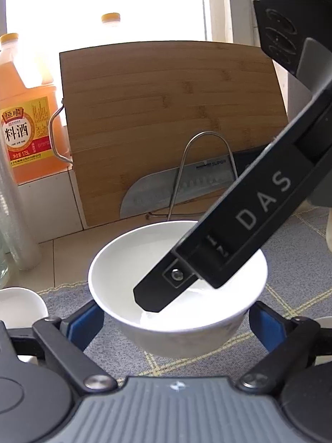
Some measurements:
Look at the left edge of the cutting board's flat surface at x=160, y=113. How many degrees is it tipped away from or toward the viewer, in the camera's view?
16° toward

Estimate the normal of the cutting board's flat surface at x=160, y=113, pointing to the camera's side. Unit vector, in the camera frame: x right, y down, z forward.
[0.28, 0.09, -0.96]

